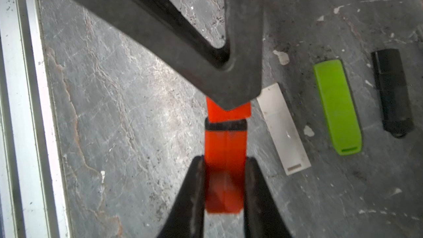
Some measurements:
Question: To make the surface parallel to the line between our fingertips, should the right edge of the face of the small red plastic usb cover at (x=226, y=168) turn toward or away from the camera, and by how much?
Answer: Turn it 1° toward the camera.

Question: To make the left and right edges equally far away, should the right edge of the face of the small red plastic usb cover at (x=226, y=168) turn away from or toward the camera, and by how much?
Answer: 0°.

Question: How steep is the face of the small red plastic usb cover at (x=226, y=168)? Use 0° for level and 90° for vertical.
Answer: 13°.

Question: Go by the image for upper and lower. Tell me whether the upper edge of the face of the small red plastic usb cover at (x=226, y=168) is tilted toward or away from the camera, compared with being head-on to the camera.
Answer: Toward.

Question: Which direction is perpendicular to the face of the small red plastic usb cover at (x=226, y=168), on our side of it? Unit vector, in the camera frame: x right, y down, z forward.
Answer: x=-0.06, y=0.39, z=-0.92

